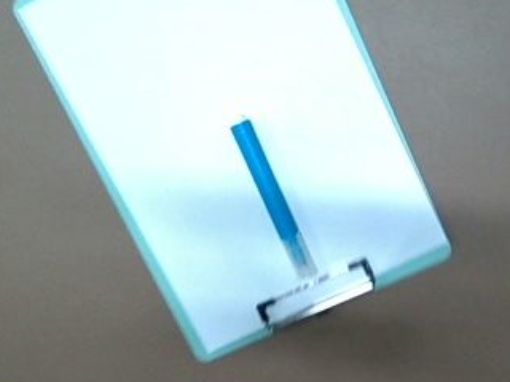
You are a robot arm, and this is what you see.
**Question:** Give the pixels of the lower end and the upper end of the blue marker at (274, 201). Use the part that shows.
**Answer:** (309, 277) and (238, 122)

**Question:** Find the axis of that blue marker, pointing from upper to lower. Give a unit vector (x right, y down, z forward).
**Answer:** [0.41, 0.89, 0.17]

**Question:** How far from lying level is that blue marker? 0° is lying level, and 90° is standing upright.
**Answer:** 7°.

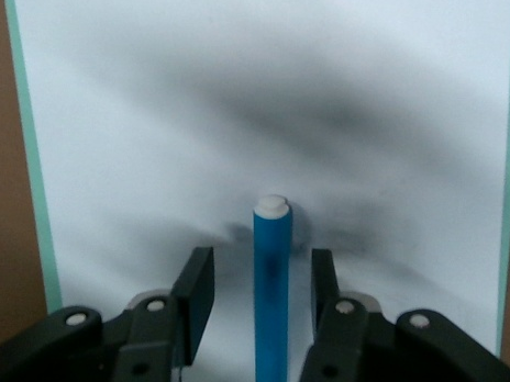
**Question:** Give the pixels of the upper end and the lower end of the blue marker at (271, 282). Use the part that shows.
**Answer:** (271, 195) and (271, 381)

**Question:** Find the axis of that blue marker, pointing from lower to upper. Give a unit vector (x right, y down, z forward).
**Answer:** [-0.01, -0.94, -0.35]

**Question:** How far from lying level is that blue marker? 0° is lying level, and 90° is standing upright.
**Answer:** 1°.

